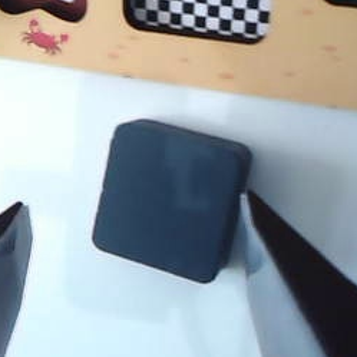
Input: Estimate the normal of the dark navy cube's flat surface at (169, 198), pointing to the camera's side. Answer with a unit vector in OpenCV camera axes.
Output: [-0.30, 0.22, -0.93]
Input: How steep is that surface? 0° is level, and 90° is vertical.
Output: 1°.
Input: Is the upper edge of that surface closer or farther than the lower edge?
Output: Closer.
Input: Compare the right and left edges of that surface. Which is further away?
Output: Left.
